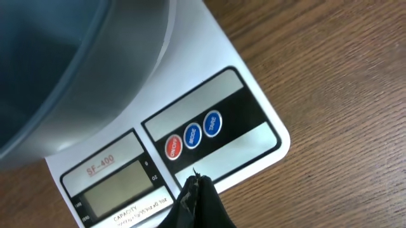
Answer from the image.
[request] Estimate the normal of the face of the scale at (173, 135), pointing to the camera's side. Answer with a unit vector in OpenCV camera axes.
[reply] (-0.18, 0.01, -0.98)
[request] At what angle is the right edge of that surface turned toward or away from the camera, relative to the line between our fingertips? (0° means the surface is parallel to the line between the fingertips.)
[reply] 10° toward
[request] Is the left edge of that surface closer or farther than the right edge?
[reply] farther
